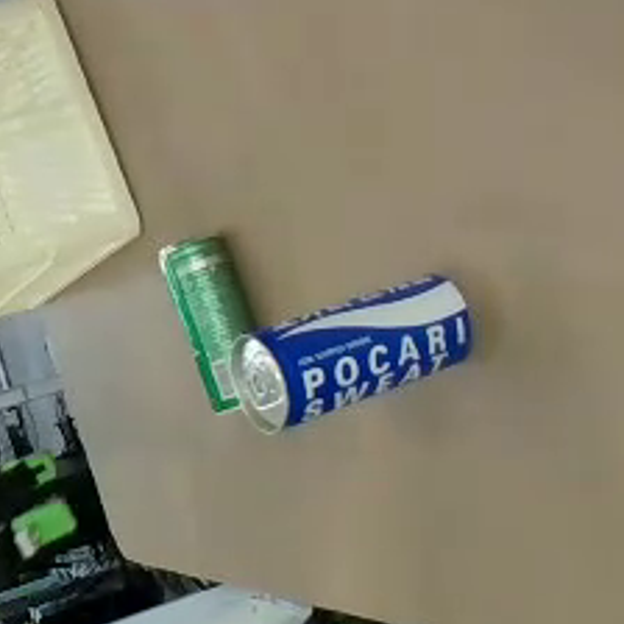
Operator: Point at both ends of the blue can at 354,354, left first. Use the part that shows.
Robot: 238,397 and 468,311
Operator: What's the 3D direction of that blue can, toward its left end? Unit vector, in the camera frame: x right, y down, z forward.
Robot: (-0.83, 0.29, -0.48)
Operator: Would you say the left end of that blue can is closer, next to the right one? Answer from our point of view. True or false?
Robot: true
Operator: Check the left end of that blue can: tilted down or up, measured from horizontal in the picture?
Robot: down
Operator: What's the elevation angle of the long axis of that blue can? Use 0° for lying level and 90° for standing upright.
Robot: 87 deg
